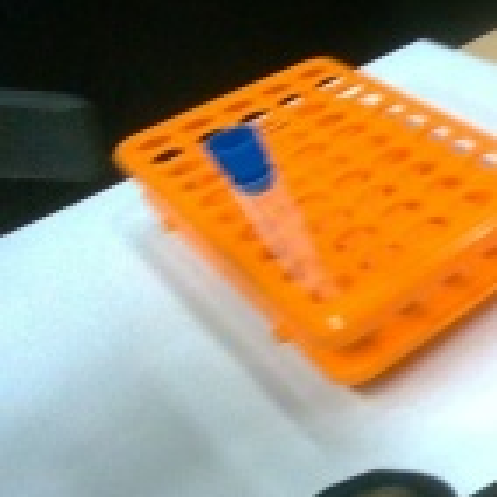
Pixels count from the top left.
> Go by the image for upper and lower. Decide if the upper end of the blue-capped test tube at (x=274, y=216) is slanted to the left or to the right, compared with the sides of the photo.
left
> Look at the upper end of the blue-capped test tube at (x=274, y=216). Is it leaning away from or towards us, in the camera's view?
towards
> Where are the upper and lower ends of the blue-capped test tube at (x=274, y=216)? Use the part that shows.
(x=225, y=130) and (x=320, y=298)
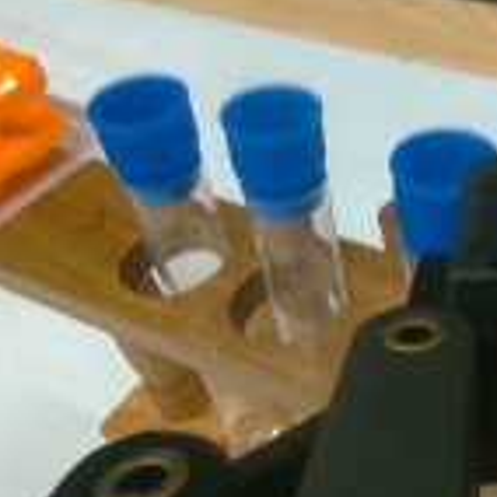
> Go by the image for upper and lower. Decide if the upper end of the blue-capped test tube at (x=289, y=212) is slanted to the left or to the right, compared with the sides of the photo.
left
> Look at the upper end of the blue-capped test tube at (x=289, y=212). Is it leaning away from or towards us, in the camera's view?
towards
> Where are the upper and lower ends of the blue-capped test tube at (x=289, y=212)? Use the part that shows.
(x=261, y=87) and (x=317, y=336)
